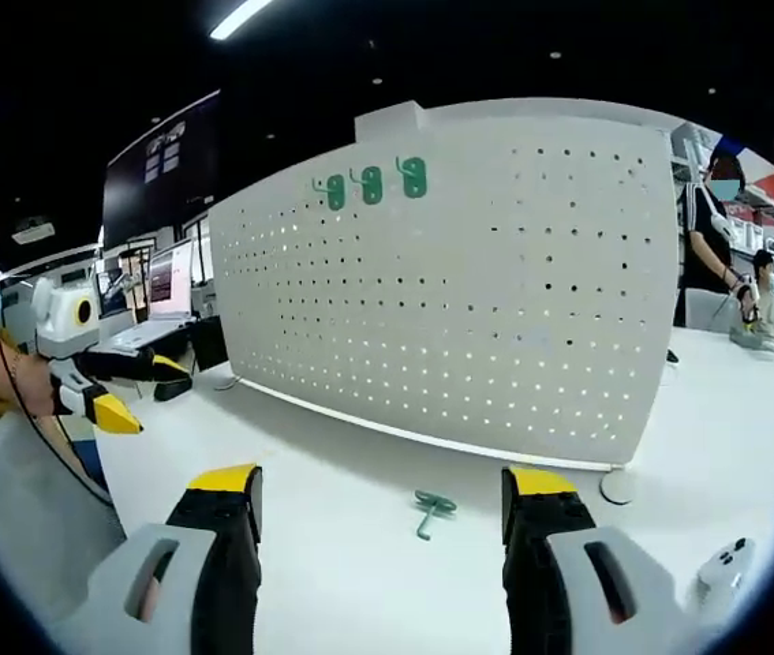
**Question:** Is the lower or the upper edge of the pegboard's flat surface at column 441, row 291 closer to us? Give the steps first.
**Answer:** Normal (right, down, forward): x=-0.48, y=0.27, z=-0.83
Result: The upper edge

